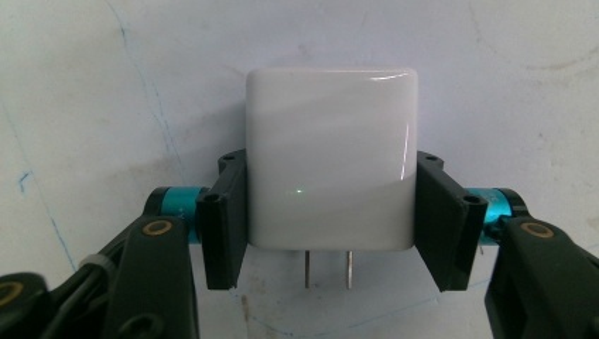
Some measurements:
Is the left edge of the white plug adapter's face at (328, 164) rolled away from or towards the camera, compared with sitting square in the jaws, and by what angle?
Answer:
3° away from the camera
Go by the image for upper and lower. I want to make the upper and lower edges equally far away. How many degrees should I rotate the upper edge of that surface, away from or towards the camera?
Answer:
turn it 5° away from the camera
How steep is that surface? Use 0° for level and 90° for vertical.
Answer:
2°
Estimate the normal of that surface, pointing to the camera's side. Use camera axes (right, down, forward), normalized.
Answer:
(-0.05, 0.10, -0.99)
